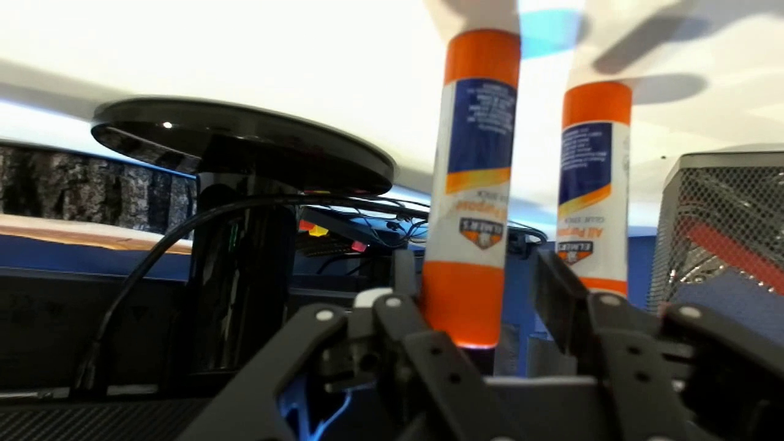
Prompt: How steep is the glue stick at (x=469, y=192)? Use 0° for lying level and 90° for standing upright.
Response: 89 degrees

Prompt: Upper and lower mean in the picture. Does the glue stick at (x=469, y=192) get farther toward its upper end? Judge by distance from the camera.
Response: yes

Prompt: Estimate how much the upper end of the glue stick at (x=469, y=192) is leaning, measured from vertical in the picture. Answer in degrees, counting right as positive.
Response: 5

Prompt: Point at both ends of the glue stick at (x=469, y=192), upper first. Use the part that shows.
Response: (x=483, y=29) and (x=456, y=345)

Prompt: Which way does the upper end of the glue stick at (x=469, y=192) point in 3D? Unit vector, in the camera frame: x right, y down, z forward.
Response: (0.11, -0.99, 0.13)

